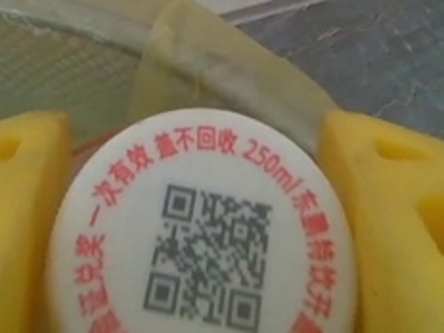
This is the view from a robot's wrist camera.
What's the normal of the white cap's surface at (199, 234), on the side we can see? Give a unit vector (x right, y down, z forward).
(0.09, -0.26, -0.96)
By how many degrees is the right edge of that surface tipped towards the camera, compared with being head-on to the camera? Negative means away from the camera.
-4
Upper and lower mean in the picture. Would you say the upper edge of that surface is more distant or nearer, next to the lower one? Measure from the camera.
More distant.
